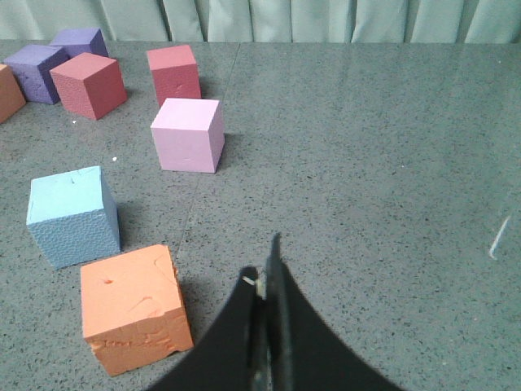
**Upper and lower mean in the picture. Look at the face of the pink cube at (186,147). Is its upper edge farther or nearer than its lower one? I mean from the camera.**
nearer

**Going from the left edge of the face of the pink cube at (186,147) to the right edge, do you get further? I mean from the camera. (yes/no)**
no

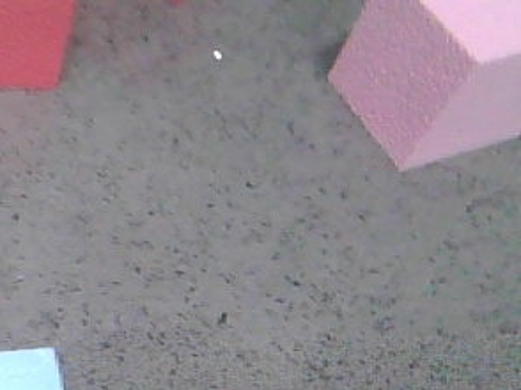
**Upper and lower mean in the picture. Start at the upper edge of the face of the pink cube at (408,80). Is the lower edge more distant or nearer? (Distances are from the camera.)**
more distant

